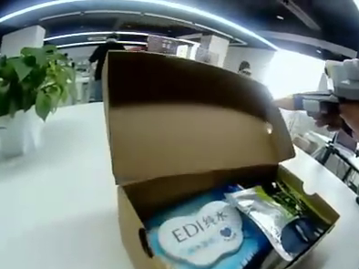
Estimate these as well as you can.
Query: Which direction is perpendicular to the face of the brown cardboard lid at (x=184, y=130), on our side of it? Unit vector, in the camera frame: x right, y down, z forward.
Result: [0.47, -0.35, -0.81]
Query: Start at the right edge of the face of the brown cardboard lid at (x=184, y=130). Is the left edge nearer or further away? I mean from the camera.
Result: Nearer
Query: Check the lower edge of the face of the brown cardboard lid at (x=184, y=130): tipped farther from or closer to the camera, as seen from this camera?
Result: Closer
